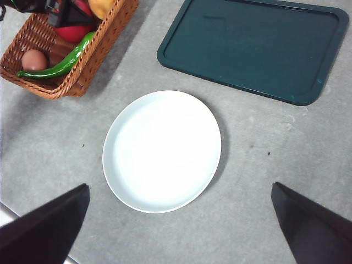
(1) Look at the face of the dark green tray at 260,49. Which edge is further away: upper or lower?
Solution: upper
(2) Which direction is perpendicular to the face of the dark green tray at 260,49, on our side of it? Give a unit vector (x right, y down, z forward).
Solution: x=-0.31, y=-0.33, z=-0.89
